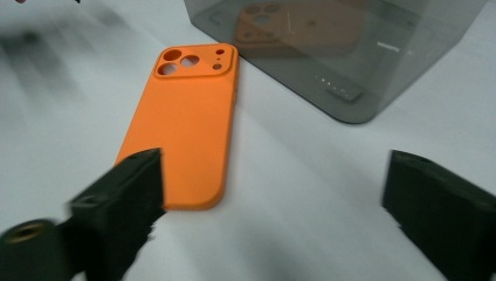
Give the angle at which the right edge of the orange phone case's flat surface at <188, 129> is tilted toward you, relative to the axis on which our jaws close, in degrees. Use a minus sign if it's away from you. 7
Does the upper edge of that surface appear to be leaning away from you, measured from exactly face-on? Yes
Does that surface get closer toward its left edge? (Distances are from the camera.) No
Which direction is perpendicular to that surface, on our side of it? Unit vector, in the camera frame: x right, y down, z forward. [-0.11, -0.55, -0.82]
